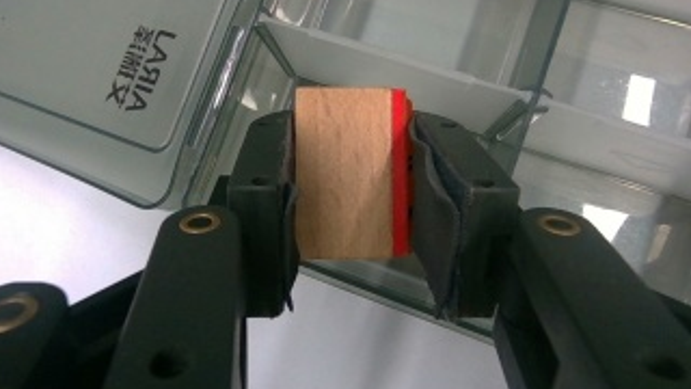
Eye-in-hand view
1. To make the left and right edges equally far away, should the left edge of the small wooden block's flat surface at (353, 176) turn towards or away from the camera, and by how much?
turn it 4° away from the camera
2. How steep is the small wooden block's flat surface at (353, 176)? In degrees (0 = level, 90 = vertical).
9°
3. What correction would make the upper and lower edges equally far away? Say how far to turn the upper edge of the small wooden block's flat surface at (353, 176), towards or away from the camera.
turn it 3° towards the camera
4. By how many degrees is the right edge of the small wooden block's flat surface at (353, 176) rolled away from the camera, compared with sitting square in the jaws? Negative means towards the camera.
0
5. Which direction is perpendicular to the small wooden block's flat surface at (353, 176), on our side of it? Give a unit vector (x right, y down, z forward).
x=0.06, y=-0.01, z=-1.00
